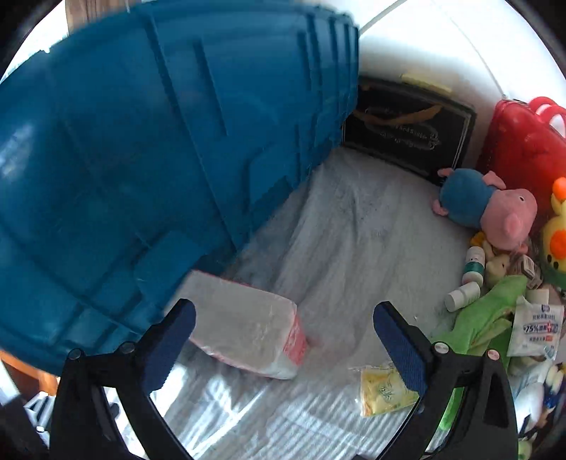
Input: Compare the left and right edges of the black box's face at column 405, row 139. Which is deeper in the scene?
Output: The left edge
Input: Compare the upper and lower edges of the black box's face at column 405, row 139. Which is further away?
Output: The lower edge
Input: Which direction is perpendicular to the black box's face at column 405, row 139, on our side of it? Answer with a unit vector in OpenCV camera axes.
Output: (-0.65, 0.61, -0.44)
